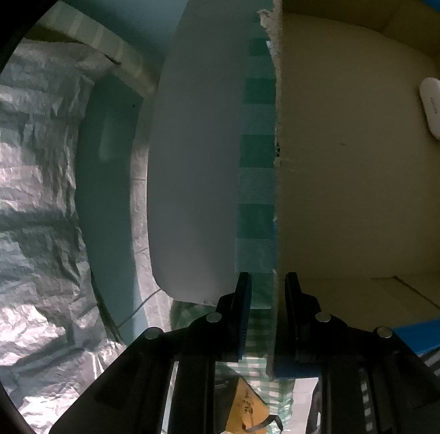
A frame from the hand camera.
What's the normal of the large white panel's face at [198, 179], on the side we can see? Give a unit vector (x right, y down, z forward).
[-0.26, 0.09, -0.96]
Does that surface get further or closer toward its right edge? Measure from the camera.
Closer
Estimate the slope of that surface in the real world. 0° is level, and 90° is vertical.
0 degrees
